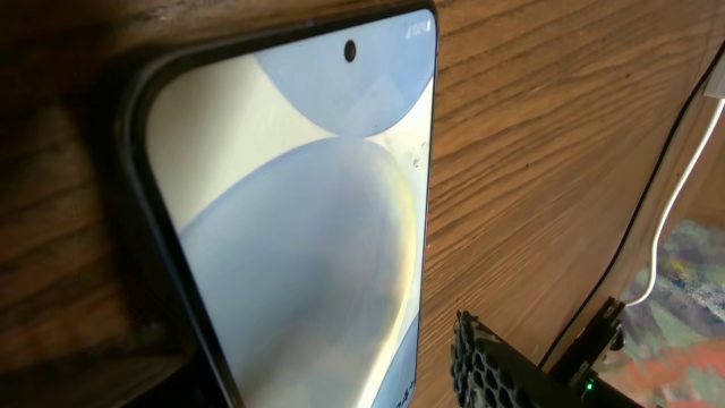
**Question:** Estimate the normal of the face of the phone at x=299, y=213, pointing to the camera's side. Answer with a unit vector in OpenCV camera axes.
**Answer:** x=0.71, y=0.32, z=-0.62

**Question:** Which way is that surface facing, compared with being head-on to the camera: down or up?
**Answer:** Down

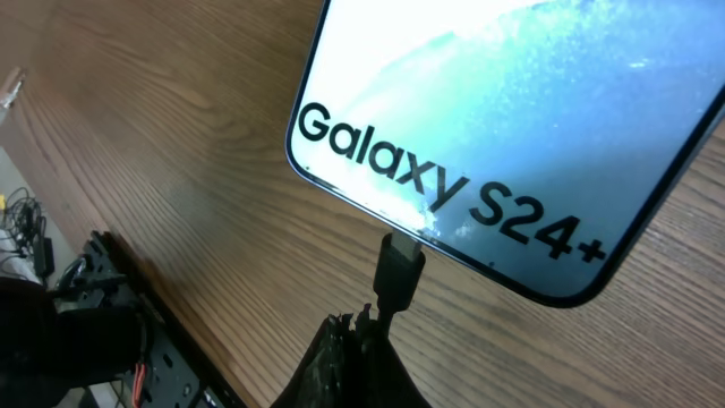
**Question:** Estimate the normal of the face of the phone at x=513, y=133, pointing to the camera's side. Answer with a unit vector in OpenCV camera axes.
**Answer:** x=-0.40, y=0.12, z=-0.91

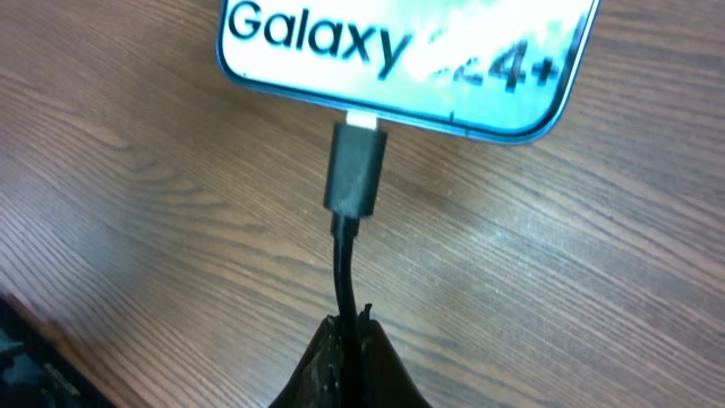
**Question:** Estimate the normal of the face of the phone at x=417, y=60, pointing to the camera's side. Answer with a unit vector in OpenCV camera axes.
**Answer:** x=-0.29, y=0.16, z=-0.94

